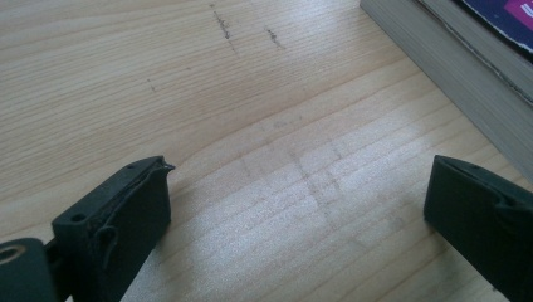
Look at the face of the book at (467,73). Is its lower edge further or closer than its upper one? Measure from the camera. further
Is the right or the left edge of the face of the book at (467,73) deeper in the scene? the left edge
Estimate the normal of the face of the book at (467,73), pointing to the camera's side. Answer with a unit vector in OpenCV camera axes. (-0.90, 0.39, -0.18)
